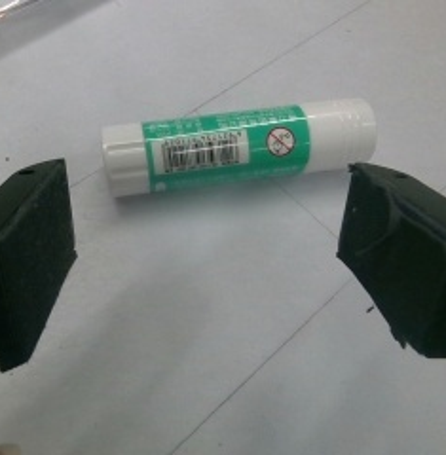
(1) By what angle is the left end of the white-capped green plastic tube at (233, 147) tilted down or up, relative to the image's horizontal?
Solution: 7° down
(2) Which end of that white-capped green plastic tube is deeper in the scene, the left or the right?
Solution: right
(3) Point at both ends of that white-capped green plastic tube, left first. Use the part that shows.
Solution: (104, 164) and (373, 129)
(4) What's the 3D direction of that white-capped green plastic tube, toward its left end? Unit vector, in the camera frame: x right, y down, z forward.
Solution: [-0.96, 0.15, -0.22]
